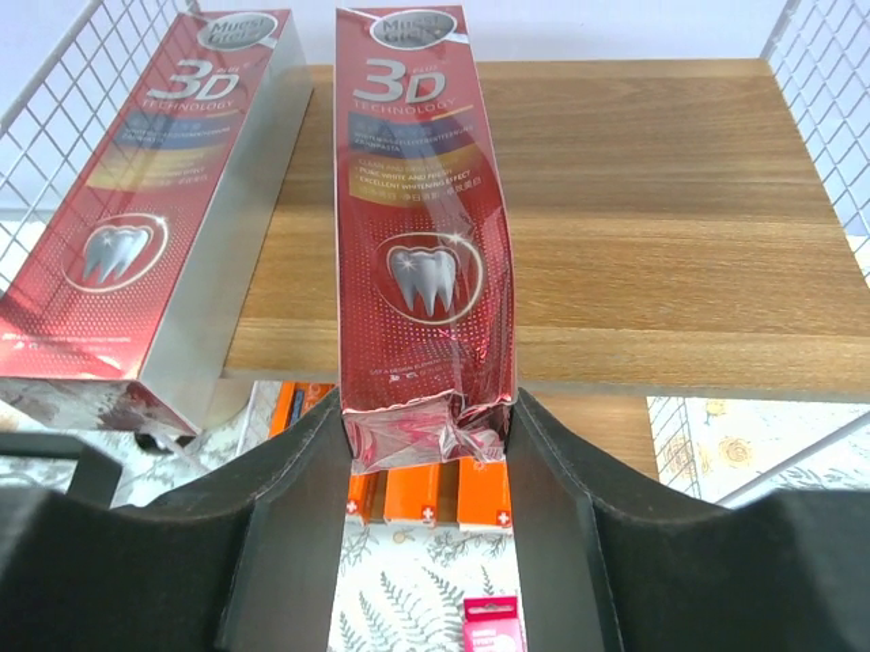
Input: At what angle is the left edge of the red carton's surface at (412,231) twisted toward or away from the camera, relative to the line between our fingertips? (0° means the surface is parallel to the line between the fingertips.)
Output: Toward by 1 degree.
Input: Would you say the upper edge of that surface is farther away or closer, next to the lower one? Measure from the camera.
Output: Farther away.
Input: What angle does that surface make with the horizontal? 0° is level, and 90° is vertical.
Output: 5 degrees.
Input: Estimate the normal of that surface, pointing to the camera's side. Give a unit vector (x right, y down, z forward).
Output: (0.02, -0.49, -0.87)
